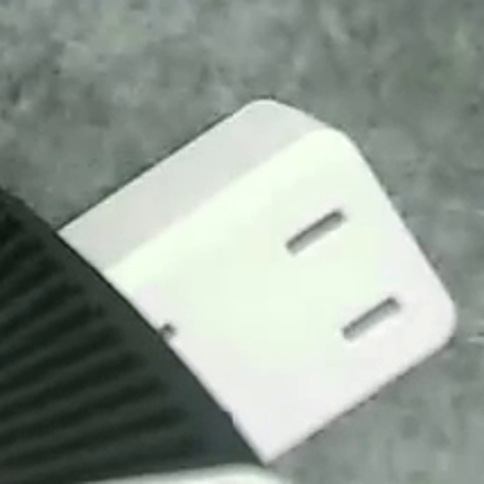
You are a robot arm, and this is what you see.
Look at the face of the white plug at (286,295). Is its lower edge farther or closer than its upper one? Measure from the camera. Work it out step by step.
Normal (right, down, forward): (0.28, 0.34, -0.90)
Result: farther
